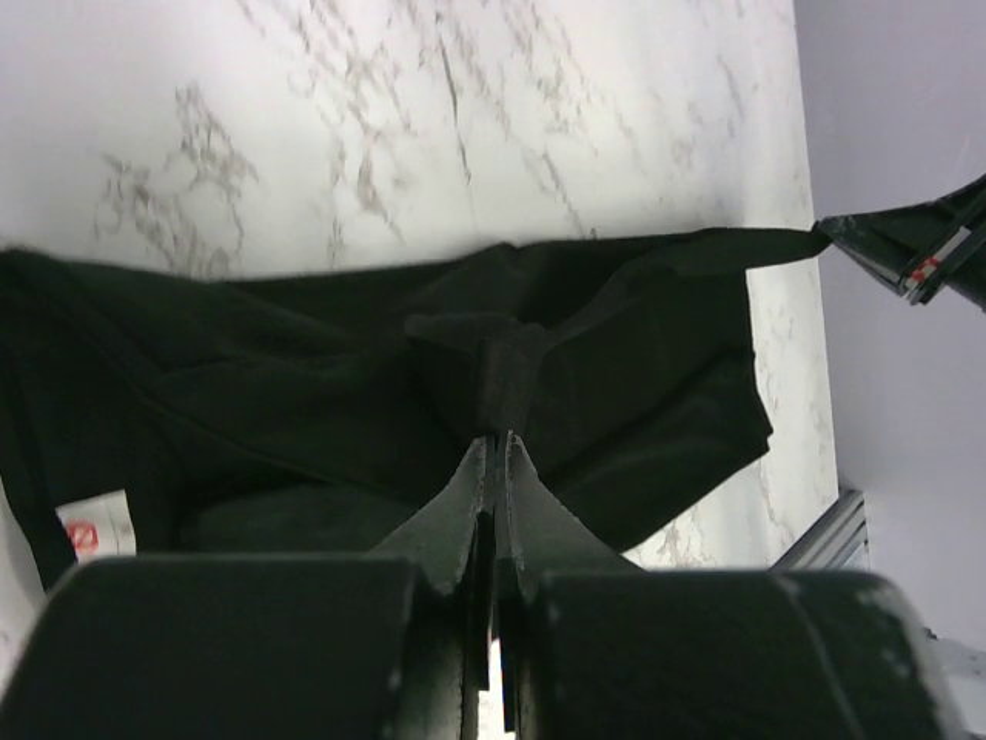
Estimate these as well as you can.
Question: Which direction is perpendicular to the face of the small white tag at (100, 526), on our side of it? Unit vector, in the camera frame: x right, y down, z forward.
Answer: (0.66, 0.01, -0.75)

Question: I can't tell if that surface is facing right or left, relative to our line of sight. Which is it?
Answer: right

